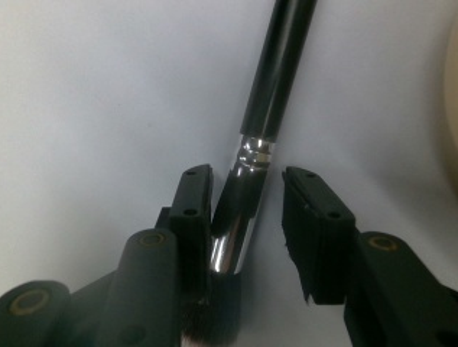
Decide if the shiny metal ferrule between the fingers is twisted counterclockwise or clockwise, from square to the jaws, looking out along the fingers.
Clockwise.
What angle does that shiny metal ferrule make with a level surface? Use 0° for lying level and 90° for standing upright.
4 degrees.
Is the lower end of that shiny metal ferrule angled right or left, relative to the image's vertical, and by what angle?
15 degrees left.
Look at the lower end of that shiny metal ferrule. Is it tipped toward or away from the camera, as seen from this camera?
Away.
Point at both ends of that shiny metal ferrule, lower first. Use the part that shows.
<221, 273> and <257, 138>
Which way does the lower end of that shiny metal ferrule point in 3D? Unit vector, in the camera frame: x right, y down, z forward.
x=-0.25, y=0.96, z=0.15
